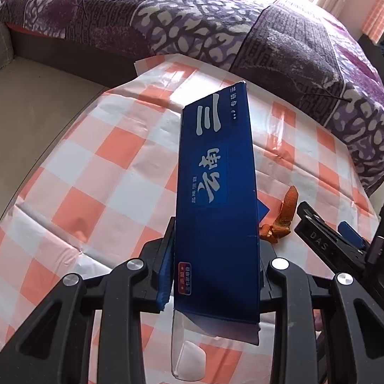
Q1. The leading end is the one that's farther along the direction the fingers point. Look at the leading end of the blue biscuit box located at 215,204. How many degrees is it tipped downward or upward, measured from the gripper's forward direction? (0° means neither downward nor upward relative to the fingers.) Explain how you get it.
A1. Ends: upper 211,82; lower 216,325
Axis, lower to upper (right, down, forward): (0.02, -0.95, 0.31)
Fingers: (0.06, -0.36, 0.93)
Result: up by 51 deg

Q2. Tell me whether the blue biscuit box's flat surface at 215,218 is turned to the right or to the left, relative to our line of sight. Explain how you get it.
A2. Normal (right, down, forward): (-0.55, -0.27, -0.79)
Result: left

